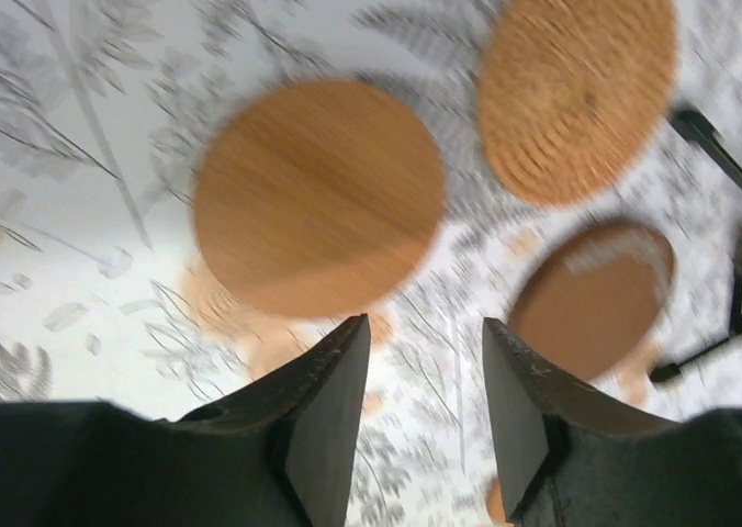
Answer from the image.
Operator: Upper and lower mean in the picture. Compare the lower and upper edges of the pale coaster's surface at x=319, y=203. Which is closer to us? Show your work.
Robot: Normal (right, down, forward): x=0.28, y=0.45, z=-0.85
Result: upper
